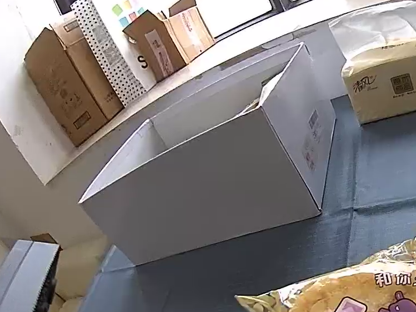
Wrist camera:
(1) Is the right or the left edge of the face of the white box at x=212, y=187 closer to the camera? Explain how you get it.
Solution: Normal (right, down, forward): [-0.34, 0.55, -0.76]
Result: Right.
